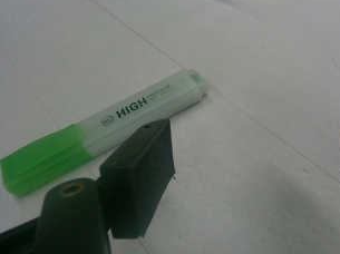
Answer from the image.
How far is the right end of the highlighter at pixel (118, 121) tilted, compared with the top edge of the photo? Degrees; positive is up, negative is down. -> 27
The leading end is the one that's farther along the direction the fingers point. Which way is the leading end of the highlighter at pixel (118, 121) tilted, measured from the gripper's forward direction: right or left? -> right
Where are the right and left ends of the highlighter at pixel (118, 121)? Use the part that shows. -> (204, 77) and (0, 182)
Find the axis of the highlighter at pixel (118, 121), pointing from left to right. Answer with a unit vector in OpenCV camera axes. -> (0.86, -0.50, 0.11)
